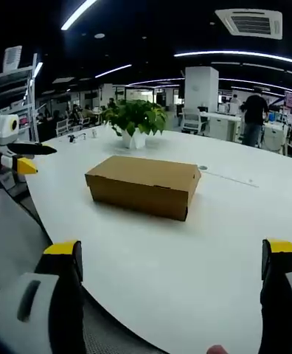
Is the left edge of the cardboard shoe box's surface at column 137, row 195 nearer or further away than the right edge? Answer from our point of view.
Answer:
further away
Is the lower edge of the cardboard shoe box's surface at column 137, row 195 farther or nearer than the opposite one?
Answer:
farther
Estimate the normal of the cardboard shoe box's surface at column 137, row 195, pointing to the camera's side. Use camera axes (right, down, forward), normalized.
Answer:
[-0.40, 0.48, -0.78]
